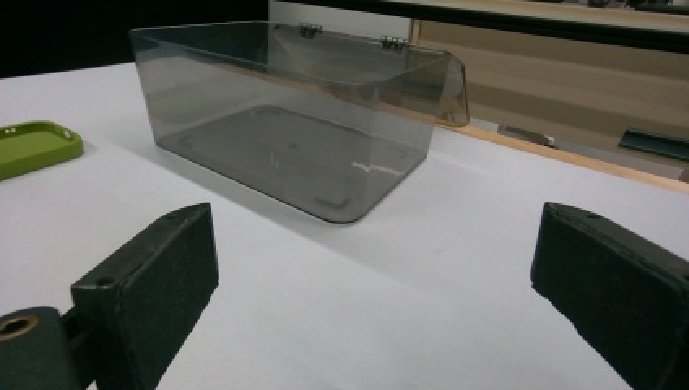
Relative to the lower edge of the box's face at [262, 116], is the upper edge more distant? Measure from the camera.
no
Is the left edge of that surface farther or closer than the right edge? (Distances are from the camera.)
farther
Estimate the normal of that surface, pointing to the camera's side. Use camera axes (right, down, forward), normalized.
(-0.53, 0.41, -0.74)
